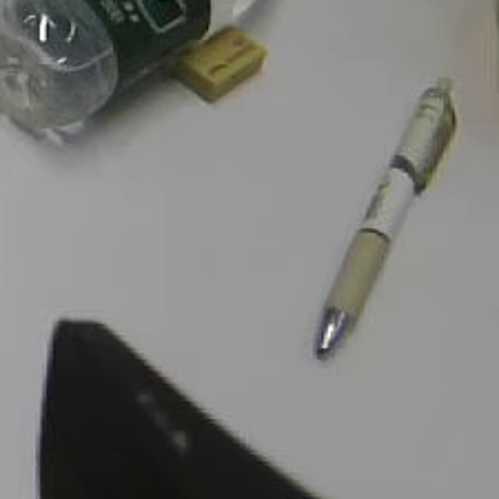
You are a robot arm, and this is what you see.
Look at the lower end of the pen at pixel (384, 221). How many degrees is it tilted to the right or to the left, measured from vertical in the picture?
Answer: 26 deg left.
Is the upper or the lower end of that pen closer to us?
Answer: Lower.
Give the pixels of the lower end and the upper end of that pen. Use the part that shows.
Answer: (317, 356) and (454, 81)
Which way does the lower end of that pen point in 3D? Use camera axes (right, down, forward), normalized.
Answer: (-0.38, 0.68, -0.63)
